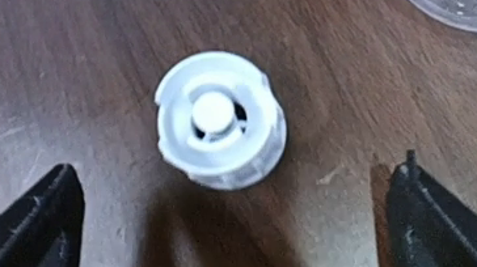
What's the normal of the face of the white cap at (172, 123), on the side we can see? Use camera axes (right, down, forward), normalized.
(-0.11, -0.13, -0.99)
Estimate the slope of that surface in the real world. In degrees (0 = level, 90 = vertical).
5 degrees
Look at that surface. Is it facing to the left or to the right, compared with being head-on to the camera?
left
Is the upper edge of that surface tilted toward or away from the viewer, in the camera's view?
away
